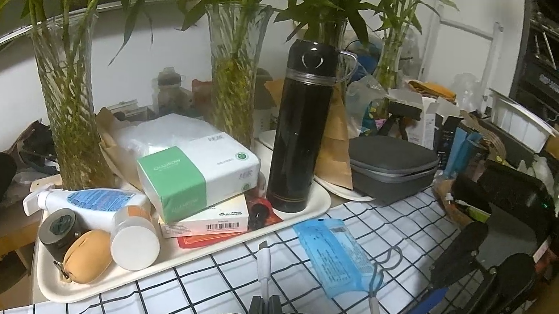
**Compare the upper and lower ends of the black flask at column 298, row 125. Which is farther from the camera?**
Lower

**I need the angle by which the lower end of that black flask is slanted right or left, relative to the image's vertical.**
Left by 10°

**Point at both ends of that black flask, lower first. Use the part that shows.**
column 283, row 211 and column 313, row 41

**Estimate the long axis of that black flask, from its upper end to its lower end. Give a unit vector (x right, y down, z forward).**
[-0.14, 0.90, 0.41]

